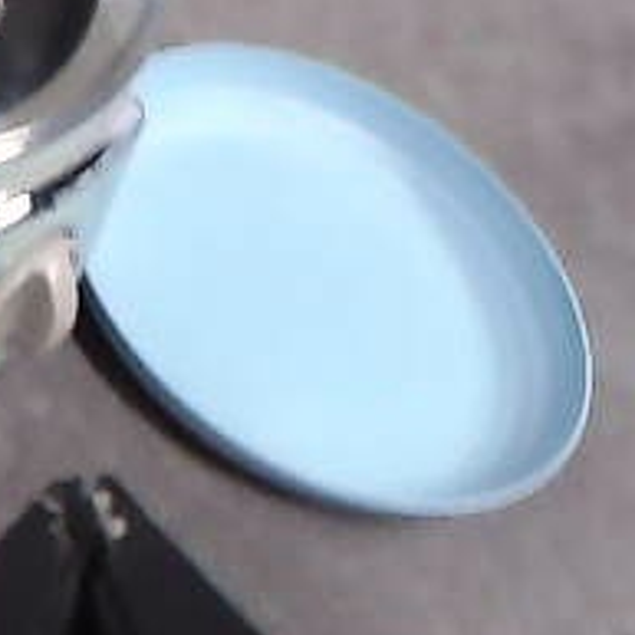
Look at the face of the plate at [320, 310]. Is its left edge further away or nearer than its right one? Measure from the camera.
nearer
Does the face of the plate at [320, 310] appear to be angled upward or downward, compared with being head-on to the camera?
up
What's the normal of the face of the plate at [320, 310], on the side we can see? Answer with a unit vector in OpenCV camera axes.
[0.46, -0.58, -0.67]
